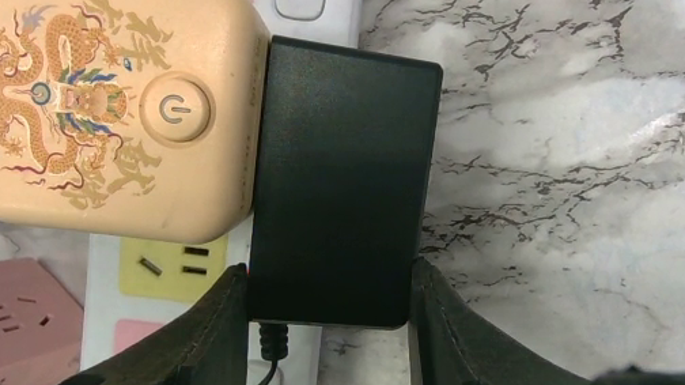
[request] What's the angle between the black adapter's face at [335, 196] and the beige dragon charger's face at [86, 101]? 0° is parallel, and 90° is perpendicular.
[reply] 9°
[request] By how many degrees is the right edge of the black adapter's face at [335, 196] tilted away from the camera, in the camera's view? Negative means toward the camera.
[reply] 3
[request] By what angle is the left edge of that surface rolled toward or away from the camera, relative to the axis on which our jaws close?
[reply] toward the camera by 6°
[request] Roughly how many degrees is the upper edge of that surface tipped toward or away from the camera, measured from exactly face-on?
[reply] toward the camera by 13°
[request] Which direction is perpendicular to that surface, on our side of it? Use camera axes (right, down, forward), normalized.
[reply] x=0.07, y=0.22, z=-0.97
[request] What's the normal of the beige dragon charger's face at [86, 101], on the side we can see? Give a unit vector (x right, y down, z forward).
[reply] x=0.01, y=0.07, z=-1.00
